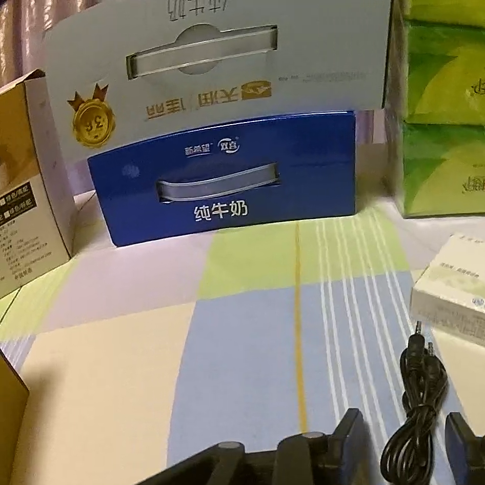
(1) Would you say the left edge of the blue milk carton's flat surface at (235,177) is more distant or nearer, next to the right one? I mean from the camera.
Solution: more distant
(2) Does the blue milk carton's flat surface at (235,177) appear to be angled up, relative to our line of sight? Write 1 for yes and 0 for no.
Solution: 0
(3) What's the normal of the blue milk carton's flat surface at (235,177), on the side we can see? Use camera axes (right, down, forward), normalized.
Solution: x=-0.12, y=0.48, z=-0.87
